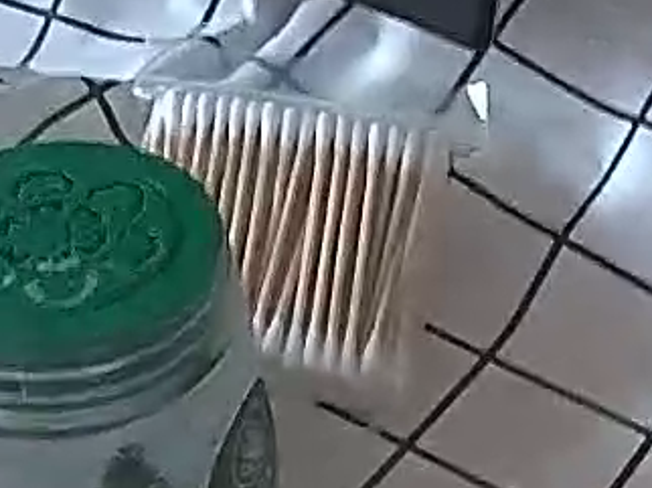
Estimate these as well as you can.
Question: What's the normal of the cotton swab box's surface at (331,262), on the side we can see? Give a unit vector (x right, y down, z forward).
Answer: x=0.04, y=-0.40, z=-0.91

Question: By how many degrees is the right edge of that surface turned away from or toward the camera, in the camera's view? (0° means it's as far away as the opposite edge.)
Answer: away from the camera by 2°

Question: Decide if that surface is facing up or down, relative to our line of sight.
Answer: up

